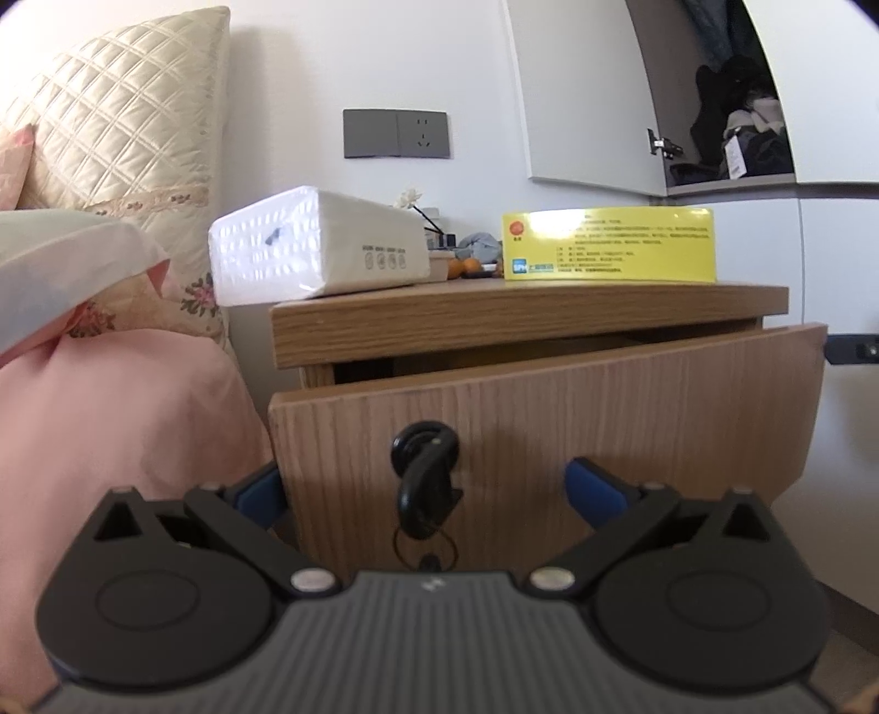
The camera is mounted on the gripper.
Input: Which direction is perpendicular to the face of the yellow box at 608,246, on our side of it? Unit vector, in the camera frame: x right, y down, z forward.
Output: (-0.50, 0.20, -0.84)
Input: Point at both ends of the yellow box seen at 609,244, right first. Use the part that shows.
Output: 714,242 and 502,252
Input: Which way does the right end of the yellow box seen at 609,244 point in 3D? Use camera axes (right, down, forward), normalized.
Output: (0.86, 0.01, -0.51)
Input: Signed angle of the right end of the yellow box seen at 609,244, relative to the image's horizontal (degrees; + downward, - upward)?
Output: -3
